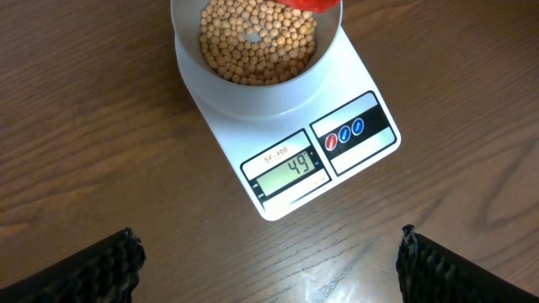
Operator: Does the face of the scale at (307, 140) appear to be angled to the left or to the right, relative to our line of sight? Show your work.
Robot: Normal (right, down, forward): [0.08, 0.03, -1.00]
Result: right
